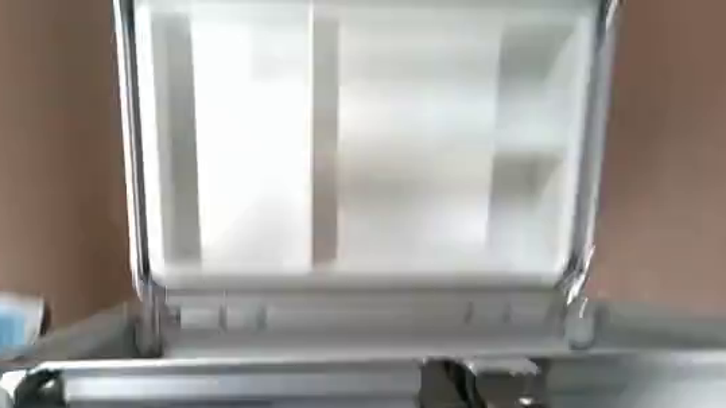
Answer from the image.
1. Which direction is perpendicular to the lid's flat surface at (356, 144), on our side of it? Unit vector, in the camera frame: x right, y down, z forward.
[0.12, -0.02, -0.99]
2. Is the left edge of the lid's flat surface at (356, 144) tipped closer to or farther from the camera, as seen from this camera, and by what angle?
Closer by 6 degrees
